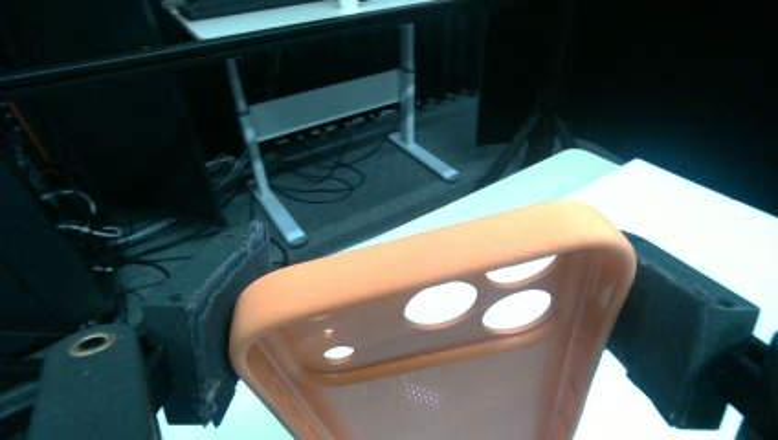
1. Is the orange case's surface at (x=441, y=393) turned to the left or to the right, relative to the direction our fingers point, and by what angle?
5 deg to the right
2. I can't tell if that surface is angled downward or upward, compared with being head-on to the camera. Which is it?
Downward
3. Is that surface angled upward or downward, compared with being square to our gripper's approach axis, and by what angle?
22 deg downward
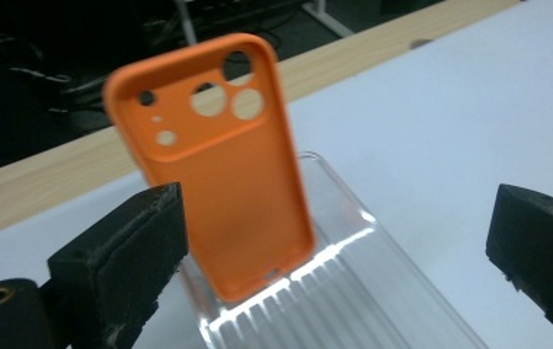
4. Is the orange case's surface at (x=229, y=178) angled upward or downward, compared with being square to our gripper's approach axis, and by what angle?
14 deg downward
